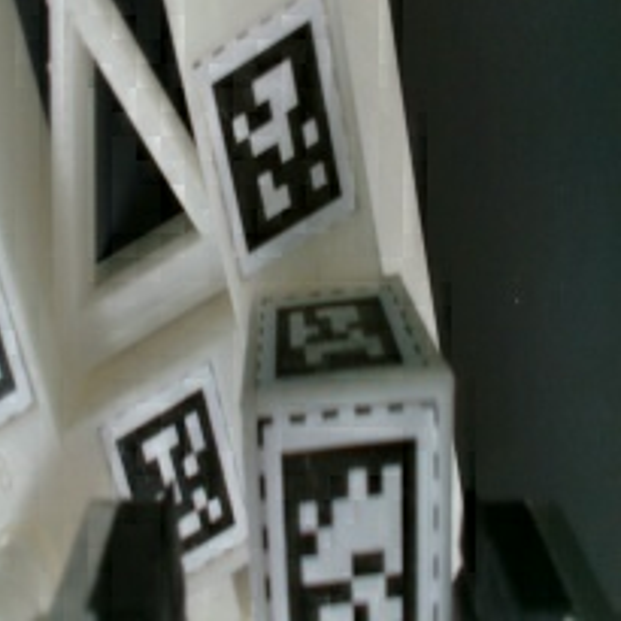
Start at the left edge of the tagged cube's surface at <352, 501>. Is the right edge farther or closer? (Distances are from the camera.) Farther.
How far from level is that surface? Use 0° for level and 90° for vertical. 2 deg.
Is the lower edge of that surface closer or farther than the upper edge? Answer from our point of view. Farther.
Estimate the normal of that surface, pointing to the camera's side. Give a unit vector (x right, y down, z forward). (0.07, 0.30, -0.95)
